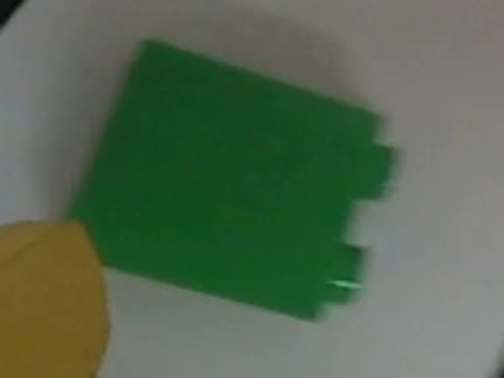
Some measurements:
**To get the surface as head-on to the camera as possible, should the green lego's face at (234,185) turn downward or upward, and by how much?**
Turn it 2° down.

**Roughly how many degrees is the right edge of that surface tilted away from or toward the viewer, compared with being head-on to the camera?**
5° away.

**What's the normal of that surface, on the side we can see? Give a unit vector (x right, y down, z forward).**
x=0.10, y=-0.04, z=-0.99

